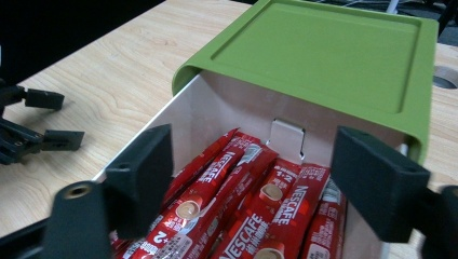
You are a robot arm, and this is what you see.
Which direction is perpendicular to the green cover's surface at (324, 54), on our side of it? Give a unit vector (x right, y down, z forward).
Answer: (-0.08, -0.65, -0.75)
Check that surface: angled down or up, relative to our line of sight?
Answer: Up
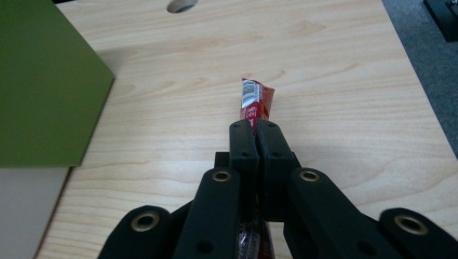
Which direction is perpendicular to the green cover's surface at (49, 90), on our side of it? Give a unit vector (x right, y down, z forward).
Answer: (0.97, -0.11, -0.19)
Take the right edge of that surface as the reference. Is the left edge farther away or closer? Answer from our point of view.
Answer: Closer
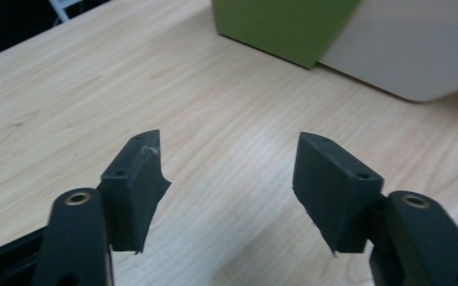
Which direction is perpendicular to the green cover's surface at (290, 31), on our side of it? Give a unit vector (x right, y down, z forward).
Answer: (-0.71, 0.60, -0.37)
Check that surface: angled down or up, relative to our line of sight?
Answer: Down
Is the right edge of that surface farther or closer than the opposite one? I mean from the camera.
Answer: Closer
